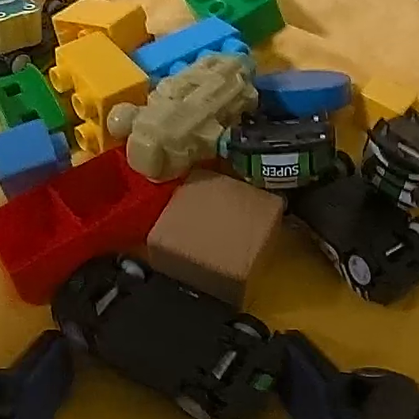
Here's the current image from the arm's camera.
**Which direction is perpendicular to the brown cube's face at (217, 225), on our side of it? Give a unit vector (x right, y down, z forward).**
[0.04, -0.52, -0.85]

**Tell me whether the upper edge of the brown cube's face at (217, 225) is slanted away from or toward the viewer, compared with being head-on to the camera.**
Away from the viewer.

